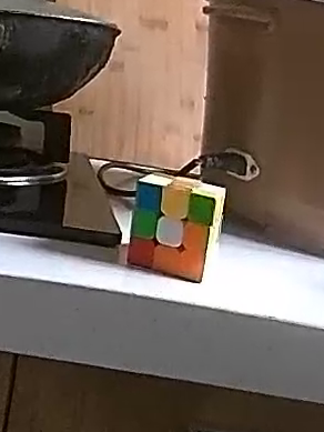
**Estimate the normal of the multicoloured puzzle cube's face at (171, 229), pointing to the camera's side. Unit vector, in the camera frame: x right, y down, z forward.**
(-0.21, 0.12, -0.97)

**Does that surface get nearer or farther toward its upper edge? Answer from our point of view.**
Nearer.

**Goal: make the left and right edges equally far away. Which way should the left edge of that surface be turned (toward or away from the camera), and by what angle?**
Turn it 11 degrees toward the camera.

